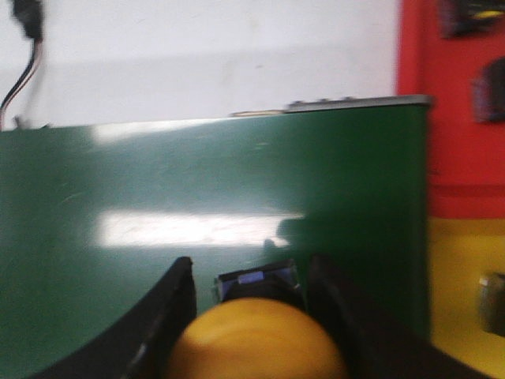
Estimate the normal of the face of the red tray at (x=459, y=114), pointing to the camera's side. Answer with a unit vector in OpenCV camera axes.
[-0.10, -0.13, -0.99]
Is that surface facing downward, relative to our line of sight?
No
